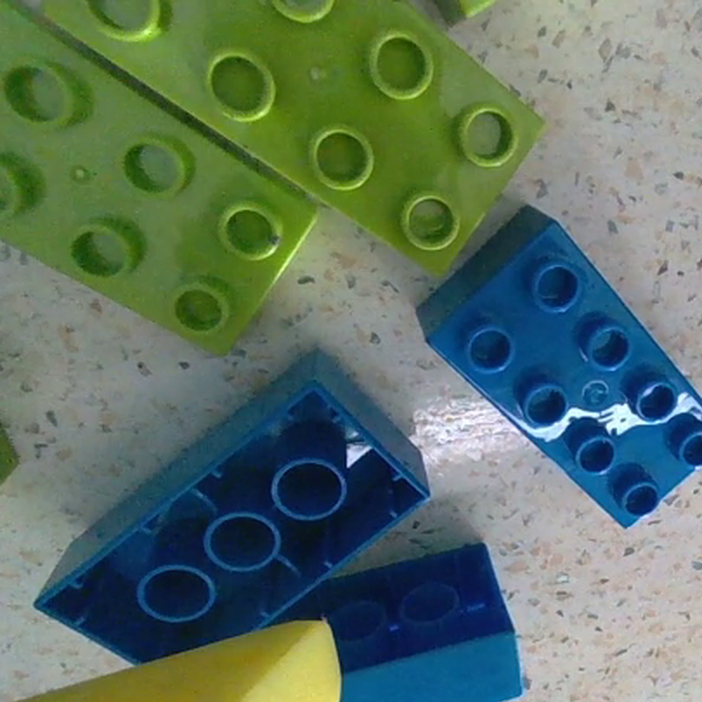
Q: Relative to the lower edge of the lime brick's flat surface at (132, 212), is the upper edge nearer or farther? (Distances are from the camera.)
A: nearer
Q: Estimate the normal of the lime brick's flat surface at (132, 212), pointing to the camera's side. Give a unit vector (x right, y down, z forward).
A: [-0.04, 0.36, -0.93]
